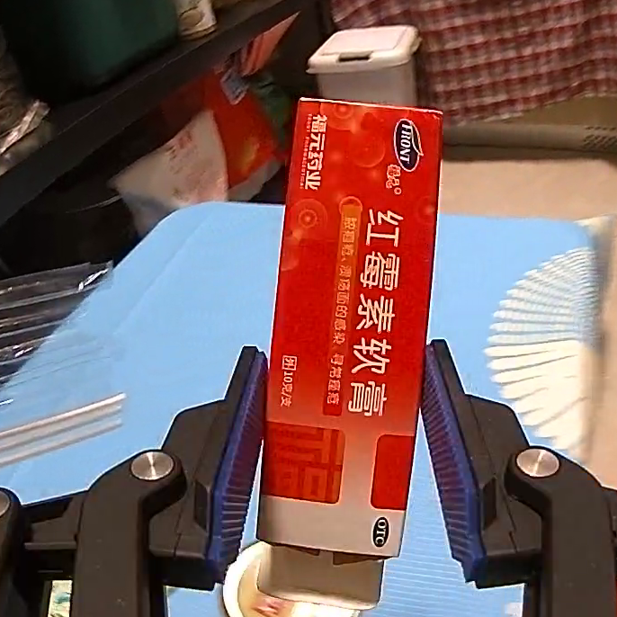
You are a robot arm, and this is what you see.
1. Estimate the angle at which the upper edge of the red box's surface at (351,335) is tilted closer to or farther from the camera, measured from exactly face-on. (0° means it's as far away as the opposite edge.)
4 degrees closer
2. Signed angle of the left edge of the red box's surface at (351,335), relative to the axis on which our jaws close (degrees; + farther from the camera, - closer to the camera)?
1
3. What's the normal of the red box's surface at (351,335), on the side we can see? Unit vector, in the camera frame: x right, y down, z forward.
x=-0.08, y=0.02, z=-1.00
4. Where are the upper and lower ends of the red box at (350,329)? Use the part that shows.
(370,104) and (328,553)
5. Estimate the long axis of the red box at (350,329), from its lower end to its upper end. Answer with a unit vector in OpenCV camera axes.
x=0.10, y=-1.00, z=-0.03
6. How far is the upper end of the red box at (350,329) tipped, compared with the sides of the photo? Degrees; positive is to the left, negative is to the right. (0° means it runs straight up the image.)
-5
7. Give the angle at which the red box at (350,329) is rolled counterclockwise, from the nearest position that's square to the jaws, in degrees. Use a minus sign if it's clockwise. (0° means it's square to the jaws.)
-6
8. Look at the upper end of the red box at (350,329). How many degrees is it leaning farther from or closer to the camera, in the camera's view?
4 degrees closer
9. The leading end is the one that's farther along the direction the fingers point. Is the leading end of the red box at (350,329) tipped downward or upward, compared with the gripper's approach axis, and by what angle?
68 degrees up
